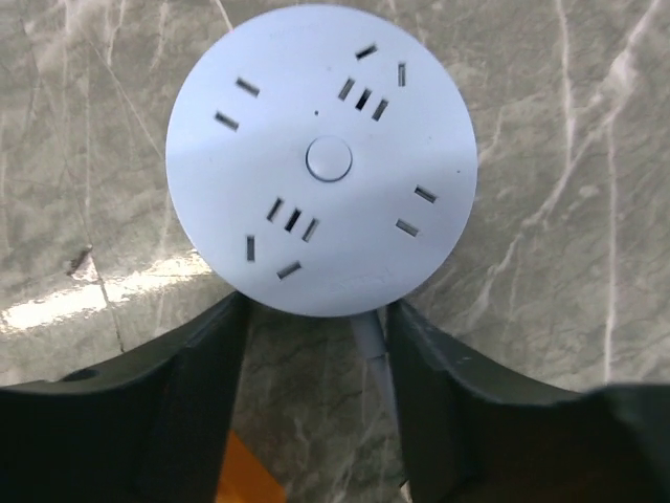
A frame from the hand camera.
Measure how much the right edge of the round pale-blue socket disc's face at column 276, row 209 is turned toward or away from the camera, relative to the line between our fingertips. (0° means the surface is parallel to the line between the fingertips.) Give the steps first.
Normal (right, down, forward): (0.04, 0.07, -1.00)
Line between the fingertips: (1.00, 0.01, 0.00)
Result: away from the camera by 2 degrees
